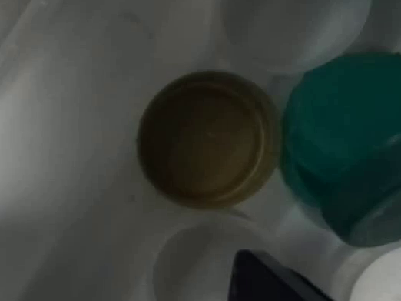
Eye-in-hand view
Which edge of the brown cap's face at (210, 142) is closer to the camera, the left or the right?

Left.

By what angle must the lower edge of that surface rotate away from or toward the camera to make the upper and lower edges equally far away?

Turn it away from the camera by 5 deg.

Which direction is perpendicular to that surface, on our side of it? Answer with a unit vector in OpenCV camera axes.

x=0.22, y=-0.06, z=-0.97

